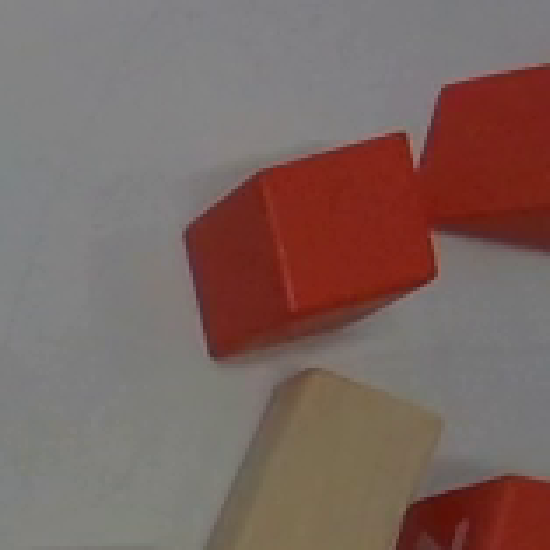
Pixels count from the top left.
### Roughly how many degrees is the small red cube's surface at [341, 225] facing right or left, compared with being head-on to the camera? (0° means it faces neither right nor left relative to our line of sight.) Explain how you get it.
Normal (right, down, forward): x=0.44, y=-0.30, z=-0.85
Result: 29 degrees right

